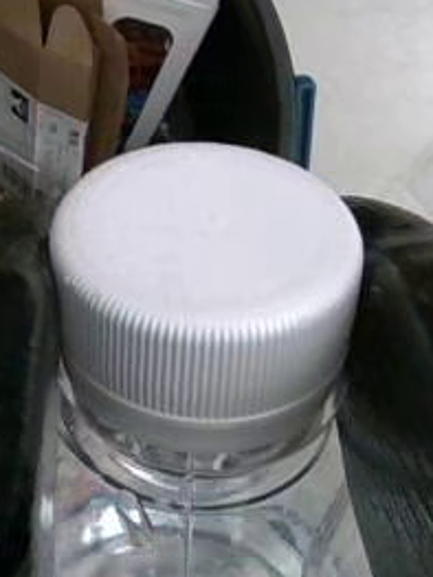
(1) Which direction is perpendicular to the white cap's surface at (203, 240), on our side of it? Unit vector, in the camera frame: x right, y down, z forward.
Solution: (0.09, -0.73, -0.68)
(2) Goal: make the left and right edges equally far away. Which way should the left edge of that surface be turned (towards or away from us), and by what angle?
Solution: turn it away from us by 7°
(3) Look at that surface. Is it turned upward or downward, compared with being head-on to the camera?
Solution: up
